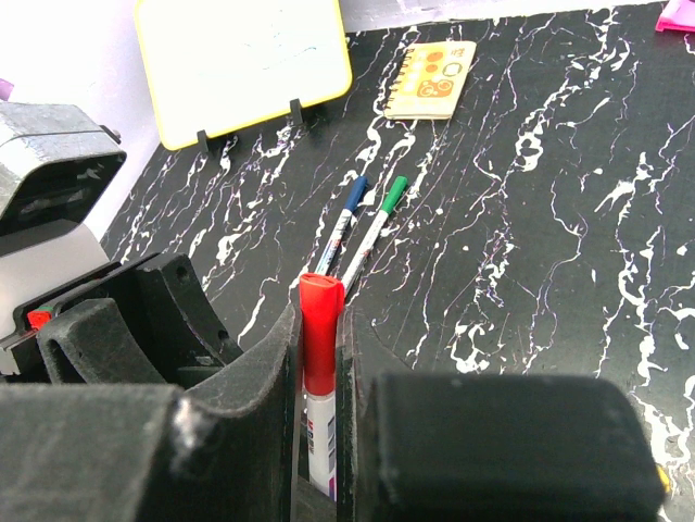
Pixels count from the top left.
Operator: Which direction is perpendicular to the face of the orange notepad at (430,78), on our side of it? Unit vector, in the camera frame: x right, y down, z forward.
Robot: (-0.39, -0.40, -0.83)
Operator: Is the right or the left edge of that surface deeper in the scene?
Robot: Left
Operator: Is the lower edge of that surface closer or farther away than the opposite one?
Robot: Closer
